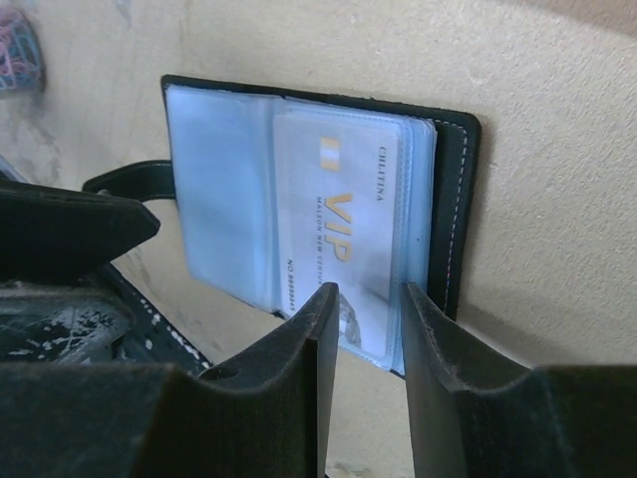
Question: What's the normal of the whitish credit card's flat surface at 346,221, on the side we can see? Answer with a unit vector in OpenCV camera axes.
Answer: [-0.64, 0.31, -0.70]

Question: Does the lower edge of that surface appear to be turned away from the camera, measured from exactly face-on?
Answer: yes

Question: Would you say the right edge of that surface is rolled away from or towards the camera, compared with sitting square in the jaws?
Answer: towards the camera

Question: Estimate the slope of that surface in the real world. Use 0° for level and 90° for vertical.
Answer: 2°

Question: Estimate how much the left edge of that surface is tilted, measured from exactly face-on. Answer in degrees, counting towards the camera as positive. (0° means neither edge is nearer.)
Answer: -38

